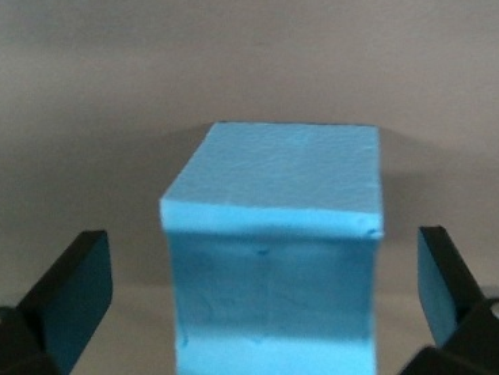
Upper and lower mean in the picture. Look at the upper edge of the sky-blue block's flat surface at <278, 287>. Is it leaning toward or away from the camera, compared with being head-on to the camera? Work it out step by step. Normal (right, down, forward): [-0.19, 0.47, -0.86]
Result: Toward the camera.
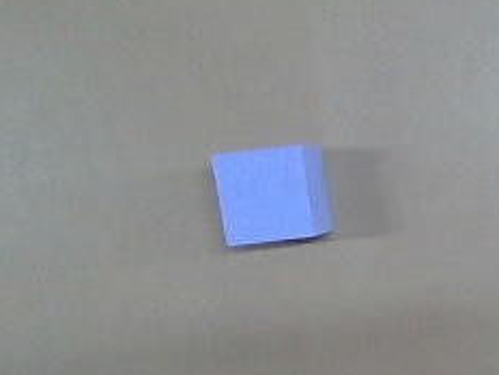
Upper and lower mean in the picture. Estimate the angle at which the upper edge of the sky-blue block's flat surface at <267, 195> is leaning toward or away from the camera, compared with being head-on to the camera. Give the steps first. Normal (right, down, forward): [-0.28, 0.04, -0.96]
Result: Toward the camera by 3 degrees.
